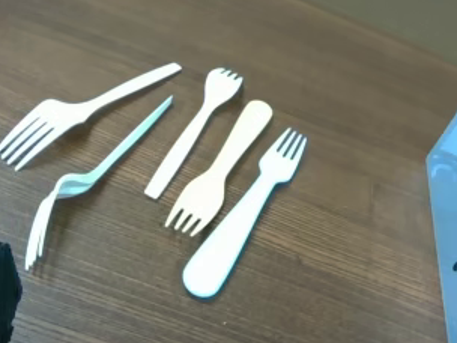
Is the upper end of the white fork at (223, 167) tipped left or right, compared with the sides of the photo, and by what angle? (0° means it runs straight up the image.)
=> Right by 33 degrees
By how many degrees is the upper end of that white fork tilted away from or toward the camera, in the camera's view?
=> Away from the camera by 48 degrees
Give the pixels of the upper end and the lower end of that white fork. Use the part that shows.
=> (264, 102) and (179, 235)
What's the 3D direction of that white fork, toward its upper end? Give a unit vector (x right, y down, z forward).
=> x=0.37, y=-0.59, z=0.72
